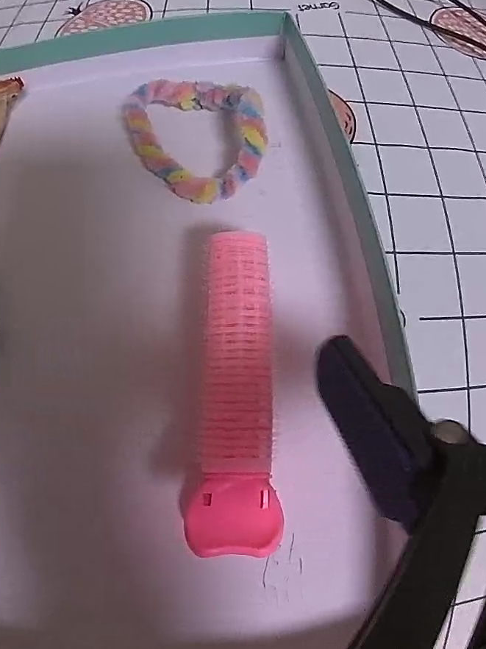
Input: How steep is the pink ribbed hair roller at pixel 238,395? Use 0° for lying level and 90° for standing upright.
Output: 2 degrees
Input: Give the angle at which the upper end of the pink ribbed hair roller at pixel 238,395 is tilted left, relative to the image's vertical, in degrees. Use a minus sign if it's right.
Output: -2
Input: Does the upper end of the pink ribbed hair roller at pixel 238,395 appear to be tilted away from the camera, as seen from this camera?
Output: Yes
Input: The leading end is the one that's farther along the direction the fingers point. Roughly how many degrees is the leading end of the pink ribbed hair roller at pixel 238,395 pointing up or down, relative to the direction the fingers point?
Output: Up by 41 degrees
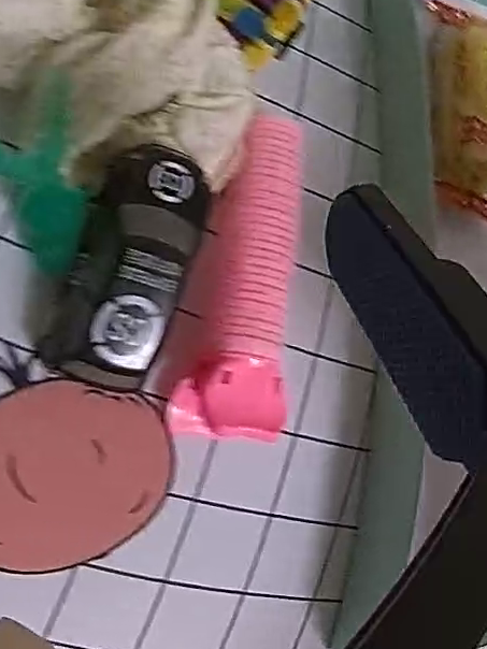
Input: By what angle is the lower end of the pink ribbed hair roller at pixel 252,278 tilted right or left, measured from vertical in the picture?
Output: Left by 8 degrees
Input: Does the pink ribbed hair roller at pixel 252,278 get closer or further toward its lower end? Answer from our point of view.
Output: Closer
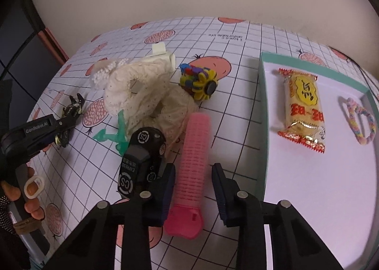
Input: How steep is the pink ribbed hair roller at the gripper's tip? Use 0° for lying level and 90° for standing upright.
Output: 2 degrees
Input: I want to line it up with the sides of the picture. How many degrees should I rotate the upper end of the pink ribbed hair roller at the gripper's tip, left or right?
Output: Turn it left by 9 degrees
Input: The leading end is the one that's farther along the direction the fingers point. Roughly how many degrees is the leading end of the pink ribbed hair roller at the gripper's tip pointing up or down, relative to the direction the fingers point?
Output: Up by 52 degrees
